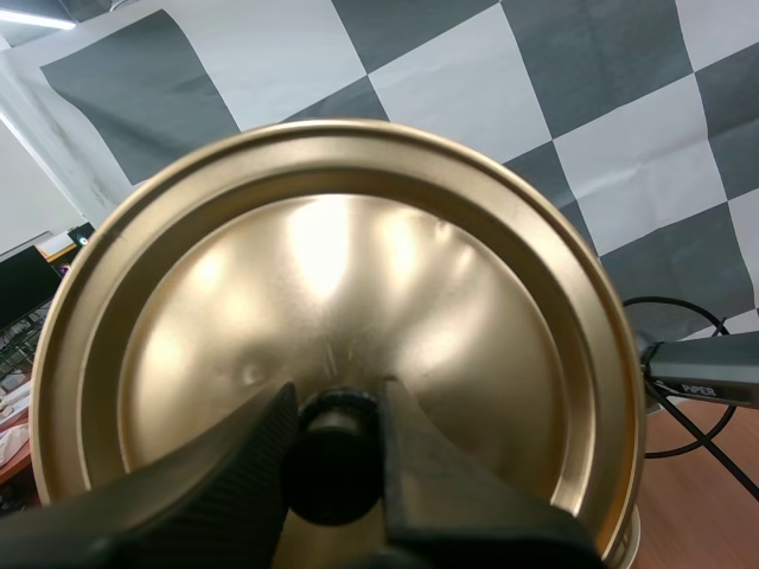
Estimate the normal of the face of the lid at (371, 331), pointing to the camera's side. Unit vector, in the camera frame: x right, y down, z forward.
(0.04, -0.04, -1.00)
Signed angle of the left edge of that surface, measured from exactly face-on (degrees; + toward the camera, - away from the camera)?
1
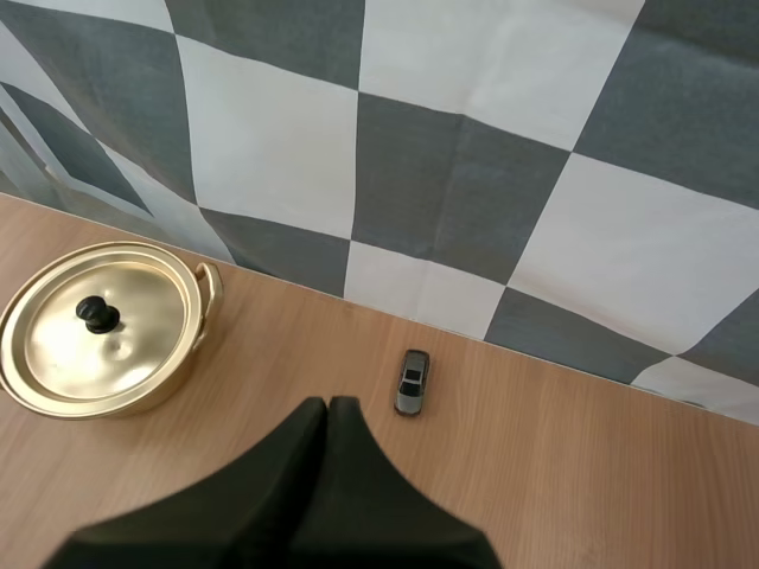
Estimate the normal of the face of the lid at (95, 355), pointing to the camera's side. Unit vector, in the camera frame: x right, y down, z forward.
(0.11, -0.55, -0.83)
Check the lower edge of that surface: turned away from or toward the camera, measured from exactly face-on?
toward
